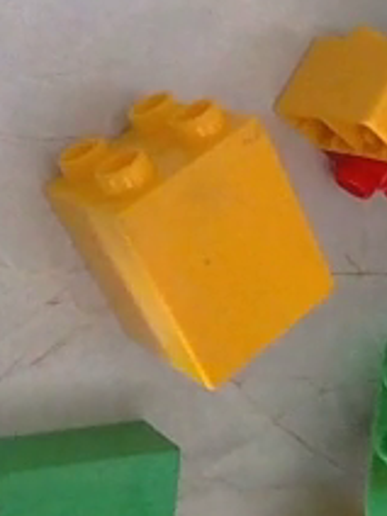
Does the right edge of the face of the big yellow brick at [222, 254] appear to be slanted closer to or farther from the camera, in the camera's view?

farther

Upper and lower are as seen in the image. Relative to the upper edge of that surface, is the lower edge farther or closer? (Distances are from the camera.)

farther

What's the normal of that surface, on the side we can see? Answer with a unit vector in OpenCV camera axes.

(0.48, 0.20, -0.85)

